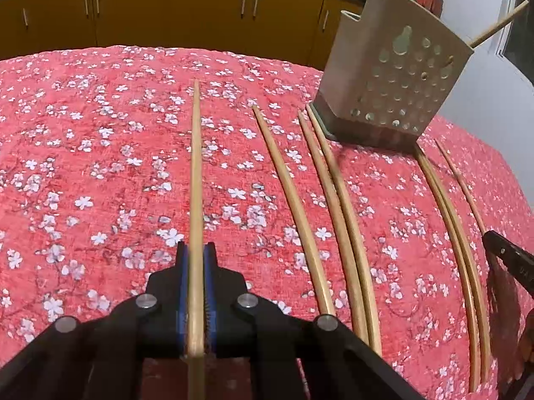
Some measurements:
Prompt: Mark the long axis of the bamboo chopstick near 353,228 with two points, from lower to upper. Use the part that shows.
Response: 375,357 and 306,105

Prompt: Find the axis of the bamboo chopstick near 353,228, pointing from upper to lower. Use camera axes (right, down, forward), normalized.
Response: [0.11, 0.80, -0.59]

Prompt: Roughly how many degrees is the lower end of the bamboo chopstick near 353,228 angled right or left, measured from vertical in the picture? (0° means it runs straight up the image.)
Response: 15 deg right

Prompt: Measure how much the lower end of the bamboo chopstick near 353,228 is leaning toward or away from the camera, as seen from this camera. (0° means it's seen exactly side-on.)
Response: 34 deg toward

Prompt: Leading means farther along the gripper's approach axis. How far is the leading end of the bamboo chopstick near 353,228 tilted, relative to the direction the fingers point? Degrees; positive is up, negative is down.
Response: 35

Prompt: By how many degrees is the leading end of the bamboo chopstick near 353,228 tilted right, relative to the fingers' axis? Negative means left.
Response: 5

